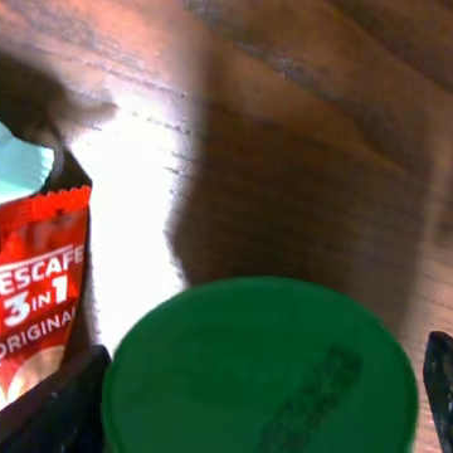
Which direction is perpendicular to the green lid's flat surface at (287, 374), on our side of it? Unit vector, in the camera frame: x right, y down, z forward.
[0.04, -0.69, -0.72]
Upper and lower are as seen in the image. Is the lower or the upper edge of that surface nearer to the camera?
lower
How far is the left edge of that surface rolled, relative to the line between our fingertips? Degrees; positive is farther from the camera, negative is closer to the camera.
-6
